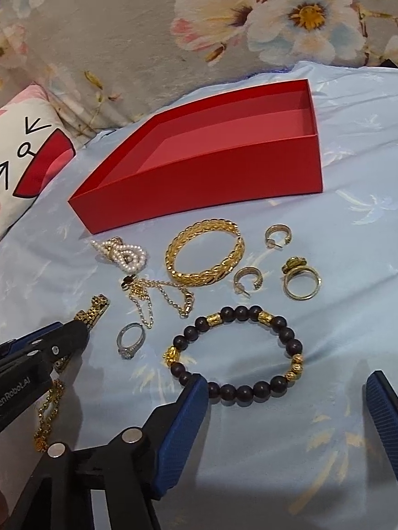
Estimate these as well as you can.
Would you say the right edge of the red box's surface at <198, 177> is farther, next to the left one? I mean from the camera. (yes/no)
No
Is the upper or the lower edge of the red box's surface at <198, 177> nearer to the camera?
The upper edge
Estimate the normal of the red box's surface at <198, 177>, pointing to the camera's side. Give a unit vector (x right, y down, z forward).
x=-0.21, y=0.76, z=-0.61
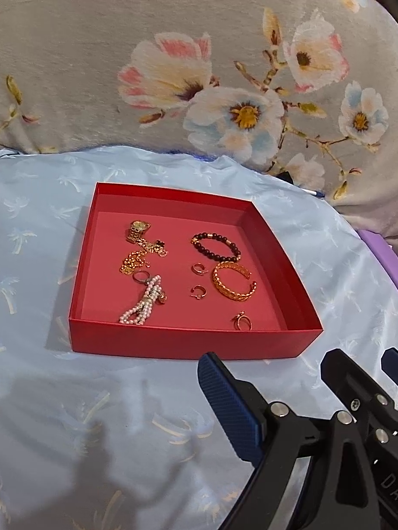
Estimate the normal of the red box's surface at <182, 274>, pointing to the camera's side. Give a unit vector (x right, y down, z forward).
x=0.28, y=-0.73, z=-0.63
